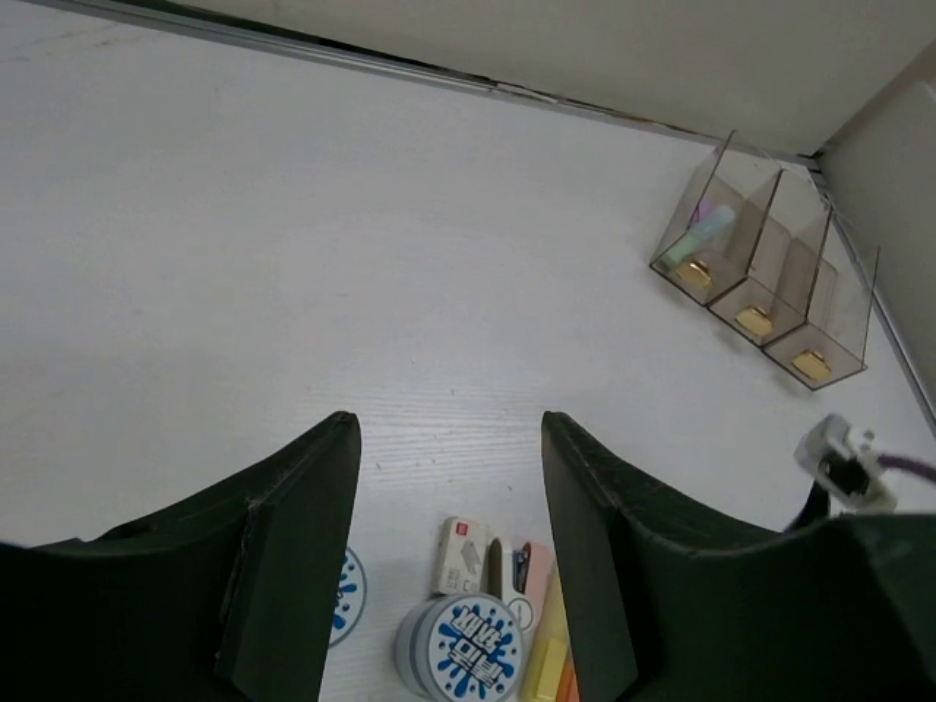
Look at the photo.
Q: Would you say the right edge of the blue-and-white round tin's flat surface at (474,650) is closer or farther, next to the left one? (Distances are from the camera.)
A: farther
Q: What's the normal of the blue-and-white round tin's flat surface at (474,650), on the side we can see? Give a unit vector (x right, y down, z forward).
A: (0.30, -0.46, -0.84)
